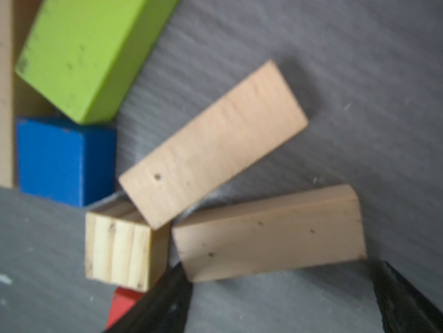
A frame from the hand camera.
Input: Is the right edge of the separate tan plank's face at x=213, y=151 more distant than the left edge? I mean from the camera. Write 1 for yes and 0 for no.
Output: 0
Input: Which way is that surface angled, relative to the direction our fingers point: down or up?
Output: Up.
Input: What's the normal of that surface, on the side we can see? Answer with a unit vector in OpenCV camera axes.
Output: x=-0.38, y=0.28, z=-0.88
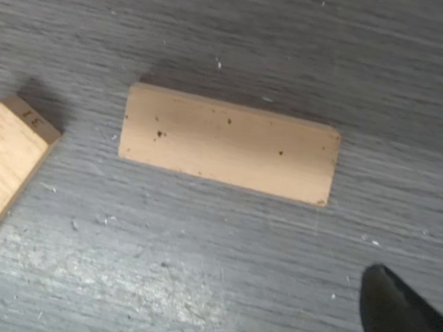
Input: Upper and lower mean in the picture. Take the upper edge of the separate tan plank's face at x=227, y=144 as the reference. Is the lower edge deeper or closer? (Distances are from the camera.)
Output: Deeper.
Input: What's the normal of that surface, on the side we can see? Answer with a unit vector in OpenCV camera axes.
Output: x=-0.02, y=0.34, z=-0.94
